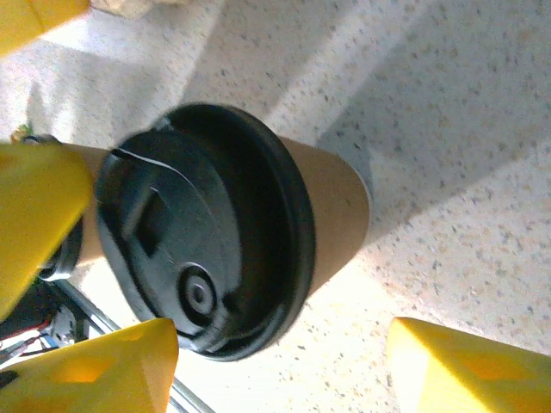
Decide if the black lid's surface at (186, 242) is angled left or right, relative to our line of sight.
Left.
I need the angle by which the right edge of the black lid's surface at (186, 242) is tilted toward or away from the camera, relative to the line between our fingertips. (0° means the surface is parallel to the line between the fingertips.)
Toward by 35°.
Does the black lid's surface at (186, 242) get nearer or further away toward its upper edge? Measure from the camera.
Nearer.
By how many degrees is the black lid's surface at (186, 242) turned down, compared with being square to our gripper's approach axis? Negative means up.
-17
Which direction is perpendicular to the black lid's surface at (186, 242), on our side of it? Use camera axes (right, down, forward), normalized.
[-0.59, 0.13, -0.80]
